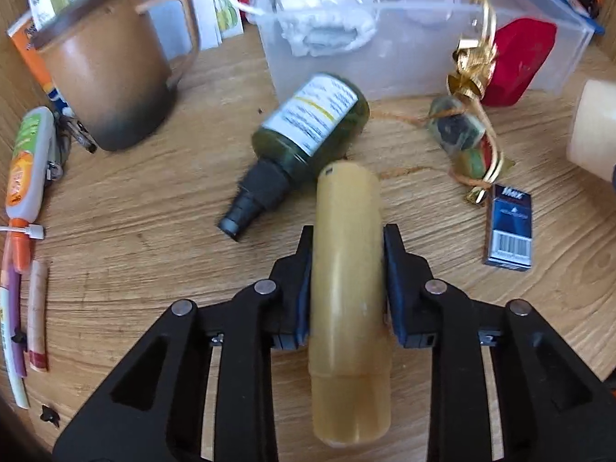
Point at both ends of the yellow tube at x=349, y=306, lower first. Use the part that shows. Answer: x=352, y=447 and x=347, y=160
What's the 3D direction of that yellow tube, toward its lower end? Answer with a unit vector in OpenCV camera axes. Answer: x=-0.07, y=0.90, z=-0.43
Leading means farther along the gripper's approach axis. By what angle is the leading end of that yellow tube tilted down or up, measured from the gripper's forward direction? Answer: Up by 35°.
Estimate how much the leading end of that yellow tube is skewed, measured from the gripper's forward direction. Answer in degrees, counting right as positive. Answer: -1
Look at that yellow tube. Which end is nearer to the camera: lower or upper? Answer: Lower.
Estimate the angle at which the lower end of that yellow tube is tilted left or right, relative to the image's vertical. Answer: Right by 1°.
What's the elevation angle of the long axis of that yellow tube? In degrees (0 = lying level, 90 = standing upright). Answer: 4°.
